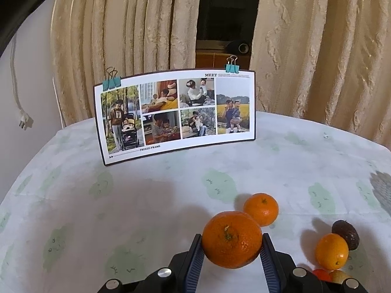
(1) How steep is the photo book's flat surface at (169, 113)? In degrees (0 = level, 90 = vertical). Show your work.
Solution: Normal (right, down, forward): (0.23, 0.20, -0.95)
Up: (-0.02, -0.86, -0.51)
Result: 72 degrees
